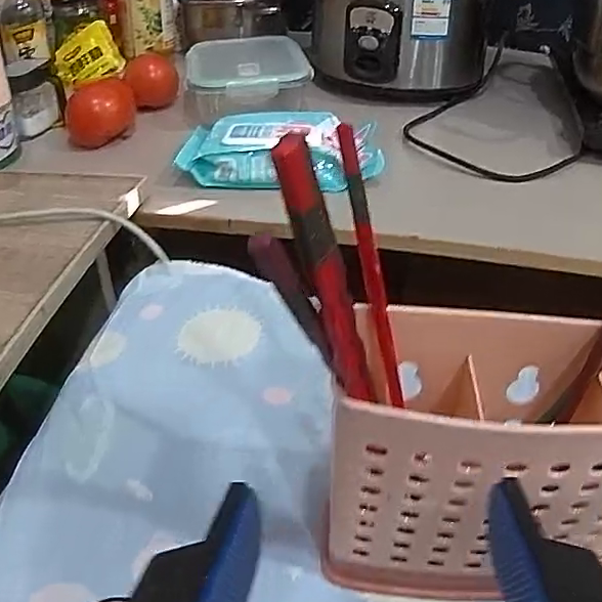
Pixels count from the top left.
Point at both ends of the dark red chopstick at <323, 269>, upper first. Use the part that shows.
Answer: <285, 134> and <362, 403>
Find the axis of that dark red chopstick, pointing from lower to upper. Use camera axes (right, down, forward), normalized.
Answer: x=-0.25, y=-0.74, z=-0.62
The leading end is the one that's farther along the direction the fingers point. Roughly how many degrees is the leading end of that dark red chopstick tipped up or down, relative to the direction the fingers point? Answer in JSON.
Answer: {"direction": "down", "degrees": 62}
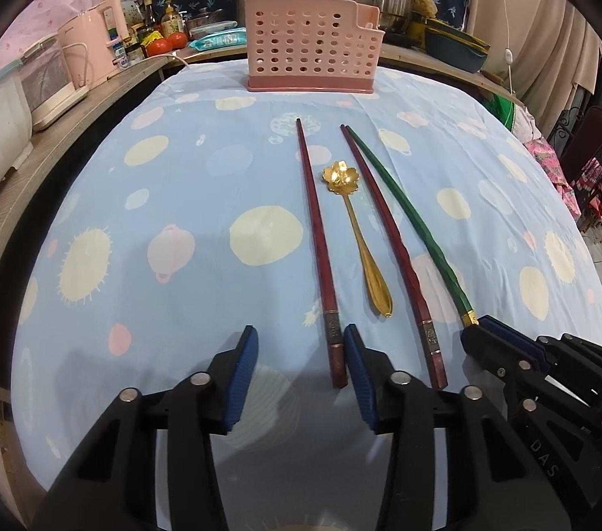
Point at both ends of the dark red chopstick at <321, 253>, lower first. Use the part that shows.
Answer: <340, 388> and <297, 119>
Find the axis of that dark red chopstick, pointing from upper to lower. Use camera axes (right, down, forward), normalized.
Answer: x=0.09, y=0.87, z=-0.49
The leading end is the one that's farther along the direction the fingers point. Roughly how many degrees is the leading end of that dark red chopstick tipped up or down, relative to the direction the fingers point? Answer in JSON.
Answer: {"direction": "up", "degrees": 45}
